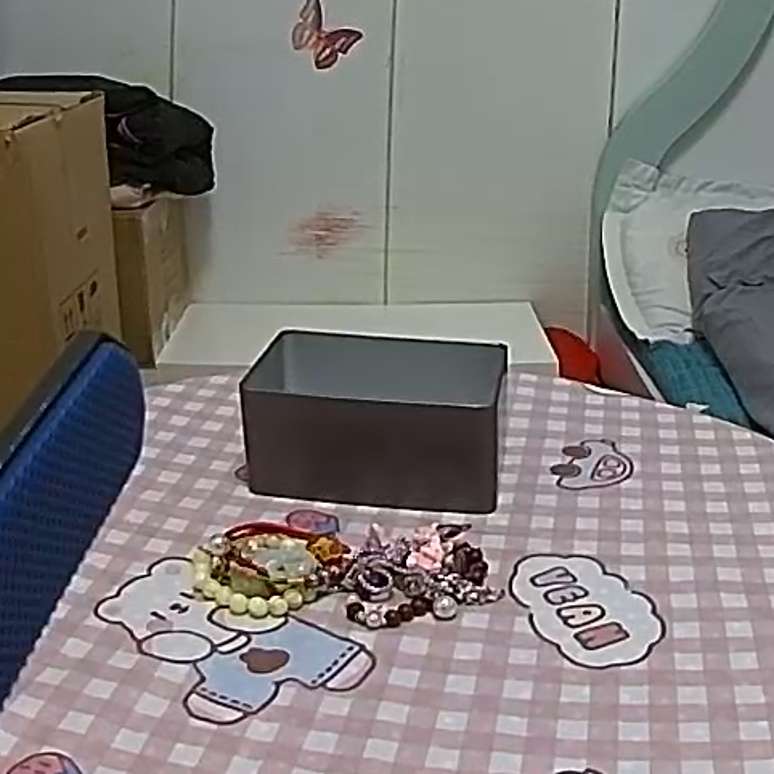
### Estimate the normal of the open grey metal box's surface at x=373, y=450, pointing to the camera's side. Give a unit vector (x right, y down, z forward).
(-0.17, 0.39, -0.90)

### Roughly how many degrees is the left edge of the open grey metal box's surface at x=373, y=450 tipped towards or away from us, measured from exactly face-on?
Away from us by 12°

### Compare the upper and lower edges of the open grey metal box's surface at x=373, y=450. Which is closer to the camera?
The upper edge

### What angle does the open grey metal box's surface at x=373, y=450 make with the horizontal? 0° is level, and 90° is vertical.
89°

